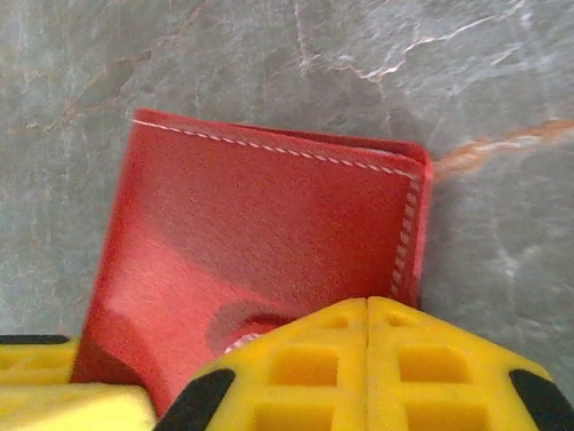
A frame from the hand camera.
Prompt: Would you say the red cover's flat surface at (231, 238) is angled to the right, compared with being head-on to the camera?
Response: nope

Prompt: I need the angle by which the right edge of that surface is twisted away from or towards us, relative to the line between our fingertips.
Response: towards by 12 degrees

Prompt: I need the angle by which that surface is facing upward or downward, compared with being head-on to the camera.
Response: down by 3 degrees

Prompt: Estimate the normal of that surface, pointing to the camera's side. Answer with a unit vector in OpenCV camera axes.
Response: [-0.38, 0.01, -0.92]

